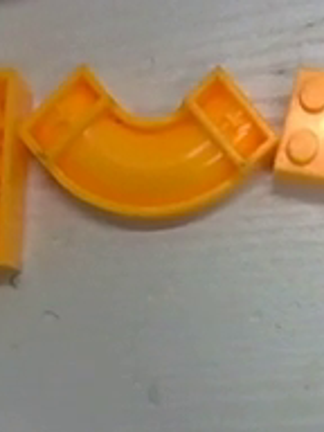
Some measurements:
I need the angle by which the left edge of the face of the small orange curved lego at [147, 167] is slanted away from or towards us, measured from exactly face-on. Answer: 8 degrees away from us
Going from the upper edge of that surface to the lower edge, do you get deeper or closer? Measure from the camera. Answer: closer
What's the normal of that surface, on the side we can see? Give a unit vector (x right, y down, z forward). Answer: (-0.11, -0.10, -0.99)
